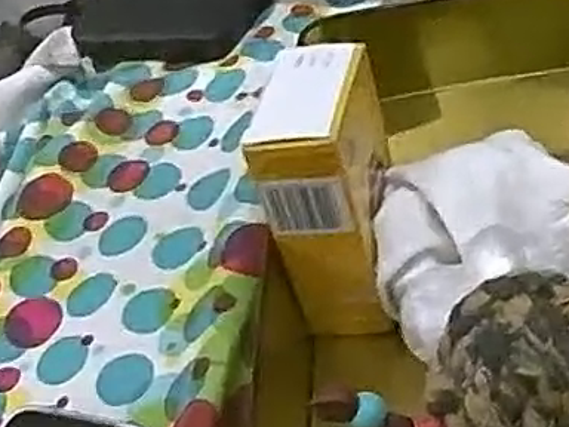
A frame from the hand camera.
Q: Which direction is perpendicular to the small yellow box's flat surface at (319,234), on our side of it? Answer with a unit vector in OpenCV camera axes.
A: (-0.20, 0.68, -0.70)
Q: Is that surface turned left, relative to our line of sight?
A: Yes
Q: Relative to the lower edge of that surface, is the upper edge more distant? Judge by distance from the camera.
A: No
